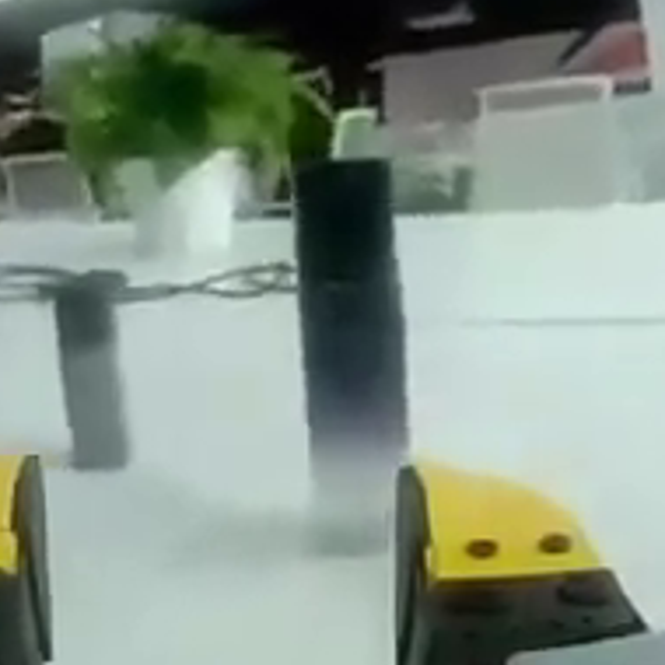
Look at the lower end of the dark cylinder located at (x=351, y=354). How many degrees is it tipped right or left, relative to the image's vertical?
Right by 2°
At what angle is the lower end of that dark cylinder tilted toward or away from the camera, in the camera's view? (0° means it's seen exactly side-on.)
Away by 17°
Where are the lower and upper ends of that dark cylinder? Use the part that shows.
(x=356, y=545) and (x=341, y=161)
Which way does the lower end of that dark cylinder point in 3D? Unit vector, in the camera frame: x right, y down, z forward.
(0.05, 0.97, 0.24)
